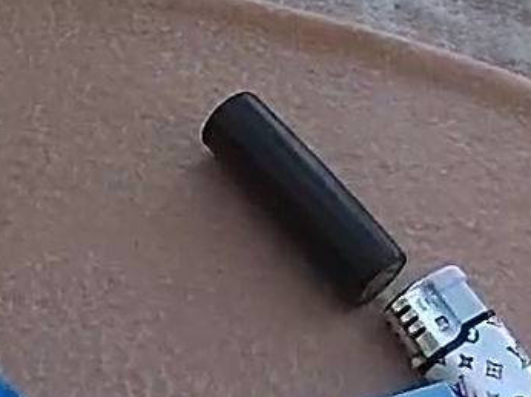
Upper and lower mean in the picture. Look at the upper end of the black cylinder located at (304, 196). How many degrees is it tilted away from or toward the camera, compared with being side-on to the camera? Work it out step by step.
Ends: upper (219, 107); lower (386, 289)
Axis, lower to upper (right, down, forward): [-0.63, -0.69, 0.36]
Result: 20 degrees away from the camera

